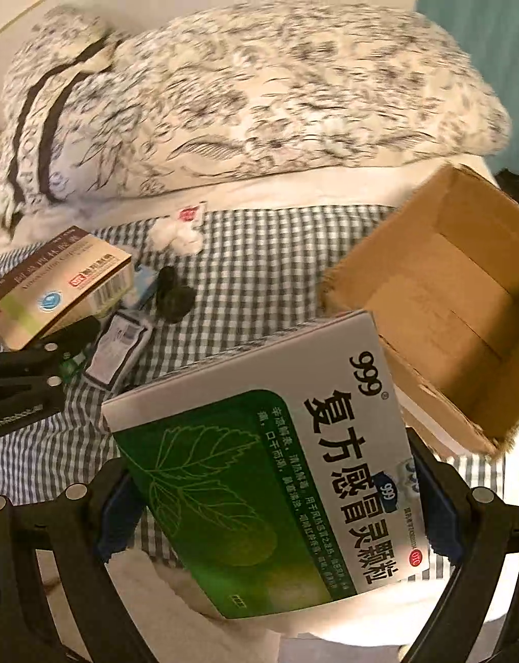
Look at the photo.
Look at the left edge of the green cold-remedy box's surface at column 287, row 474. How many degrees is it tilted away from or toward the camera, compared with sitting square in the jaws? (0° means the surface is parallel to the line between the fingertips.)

0 degrees

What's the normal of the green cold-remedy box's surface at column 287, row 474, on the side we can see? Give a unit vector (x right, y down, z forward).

(-0.06, 0.04, -1.00)

